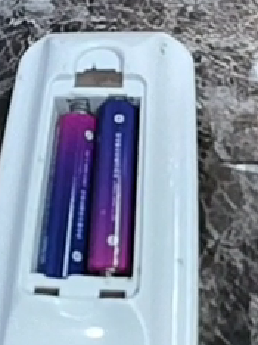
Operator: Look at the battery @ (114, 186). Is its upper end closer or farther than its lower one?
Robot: farther
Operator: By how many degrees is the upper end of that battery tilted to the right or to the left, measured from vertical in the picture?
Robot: 3 deg right
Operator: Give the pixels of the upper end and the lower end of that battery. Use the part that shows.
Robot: (119, 97) and (110, 275)
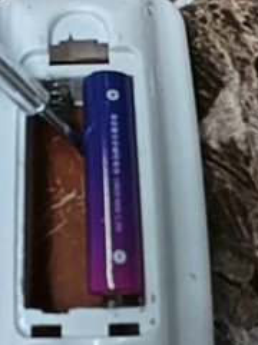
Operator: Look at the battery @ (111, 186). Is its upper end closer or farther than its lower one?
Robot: farther
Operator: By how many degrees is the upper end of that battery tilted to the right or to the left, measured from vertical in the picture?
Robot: 2 deg left
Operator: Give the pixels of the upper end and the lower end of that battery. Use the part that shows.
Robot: (106, 71) and (114, 302)
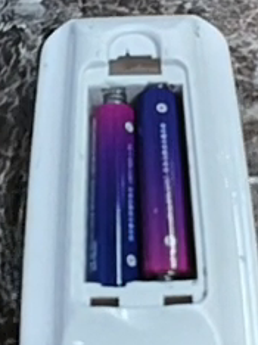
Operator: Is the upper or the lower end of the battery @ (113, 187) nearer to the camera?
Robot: lower
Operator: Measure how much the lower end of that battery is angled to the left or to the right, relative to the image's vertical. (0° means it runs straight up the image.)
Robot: 0 deg
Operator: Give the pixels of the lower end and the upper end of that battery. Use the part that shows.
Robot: (113, 285) and (113, 89)
